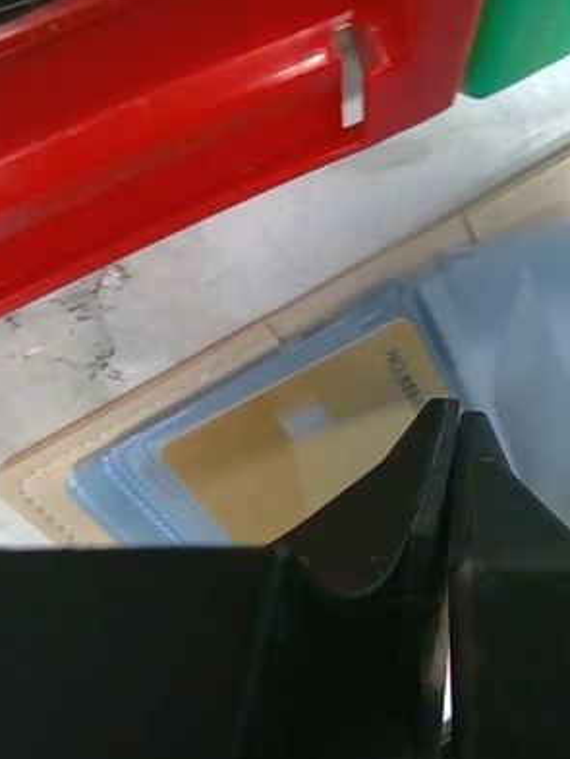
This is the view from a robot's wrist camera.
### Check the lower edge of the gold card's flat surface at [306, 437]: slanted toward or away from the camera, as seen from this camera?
away

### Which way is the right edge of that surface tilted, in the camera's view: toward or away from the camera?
away

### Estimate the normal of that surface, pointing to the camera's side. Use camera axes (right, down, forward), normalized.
(0.17, 0.51, -0.84)

